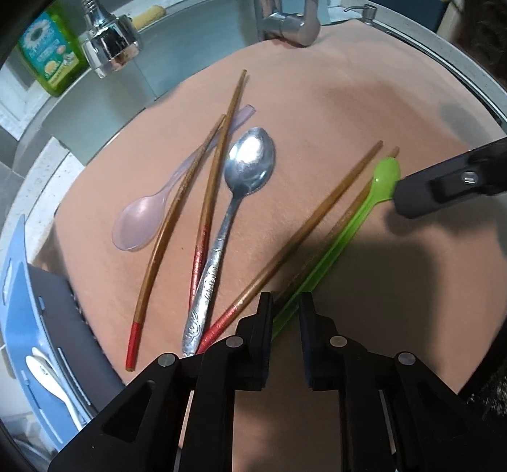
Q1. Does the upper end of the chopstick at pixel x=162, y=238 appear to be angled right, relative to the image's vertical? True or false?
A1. true

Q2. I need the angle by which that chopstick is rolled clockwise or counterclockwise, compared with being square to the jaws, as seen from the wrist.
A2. clockwise by 21°

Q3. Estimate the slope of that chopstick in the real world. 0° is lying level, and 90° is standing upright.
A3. 1°

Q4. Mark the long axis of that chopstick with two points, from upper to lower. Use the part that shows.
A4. x=224, y=115 and x=129, y=371

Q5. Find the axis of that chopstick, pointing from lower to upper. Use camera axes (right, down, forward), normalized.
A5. (0.35, -0.93, 0.14)

